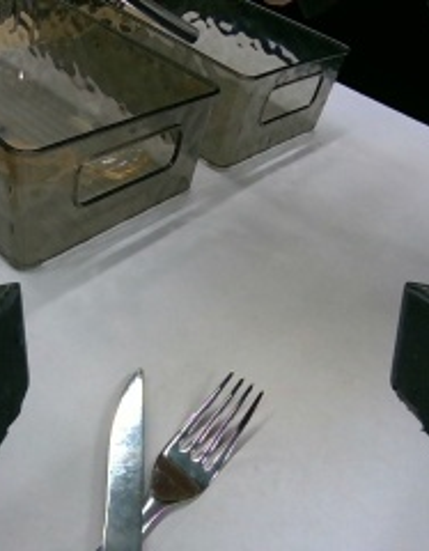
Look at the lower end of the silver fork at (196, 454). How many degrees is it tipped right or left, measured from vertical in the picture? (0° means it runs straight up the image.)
36° left
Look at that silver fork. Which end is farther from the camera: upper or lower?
upper
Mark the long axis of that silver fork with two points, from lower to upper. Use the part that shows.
(140, 530) and (248, 382)
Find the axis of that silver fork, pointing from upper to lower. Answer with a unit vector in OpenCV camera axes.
x=-0.49, y=0.47, z=-0.73
